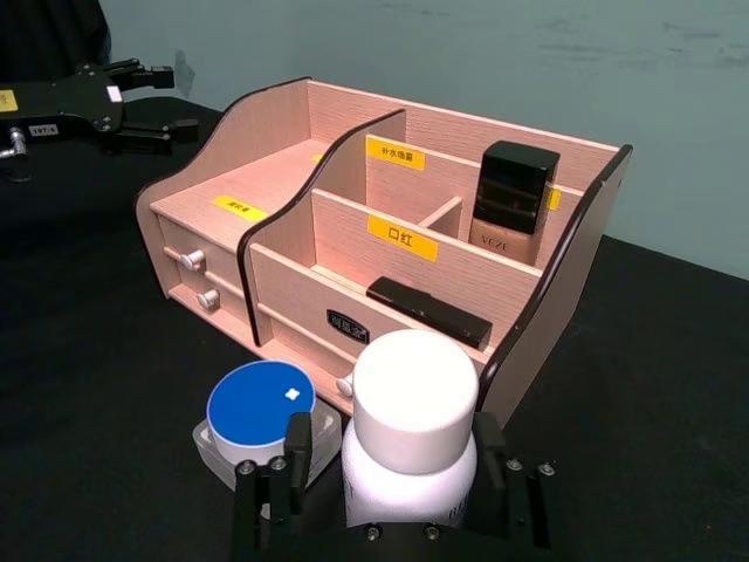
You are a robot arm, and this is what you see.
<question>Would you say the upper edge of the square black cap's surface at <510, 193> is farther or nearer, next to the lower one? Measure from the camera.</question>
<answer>Nearer</answer>
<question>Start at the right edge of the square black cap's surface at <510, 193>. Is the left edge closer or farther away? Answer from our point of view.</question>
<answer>Farther away</answer>
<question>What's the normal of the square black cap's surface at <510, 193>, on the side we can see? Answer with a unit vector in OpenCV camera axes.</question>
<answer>x=-0.51, y=0.50, z=-0.70</answer>
